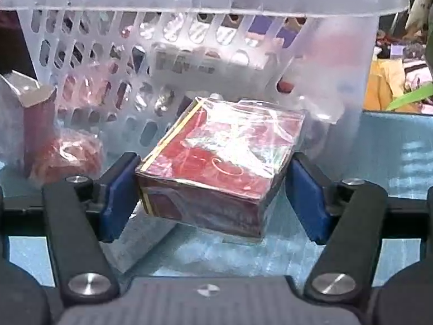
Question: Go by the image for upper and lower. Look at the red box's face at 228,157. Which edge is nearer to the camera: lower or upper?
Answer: The lower edge

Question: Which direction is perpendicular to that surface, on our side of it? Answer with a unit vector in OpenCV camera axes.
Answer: (-0.02, -0.71, -0.70)

